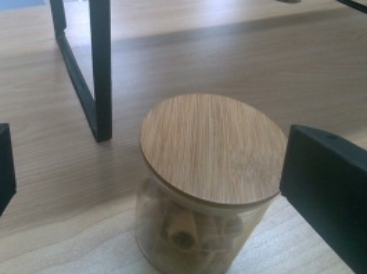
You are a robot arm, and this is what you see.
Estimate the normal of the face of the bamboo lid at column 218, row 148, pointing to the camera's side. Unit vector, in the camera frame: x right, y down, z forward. [0.15, -0.69, -0.70]
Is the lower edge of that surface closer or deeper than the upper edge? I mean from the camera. Closer
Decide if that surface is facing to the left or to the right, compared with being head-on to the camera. Right
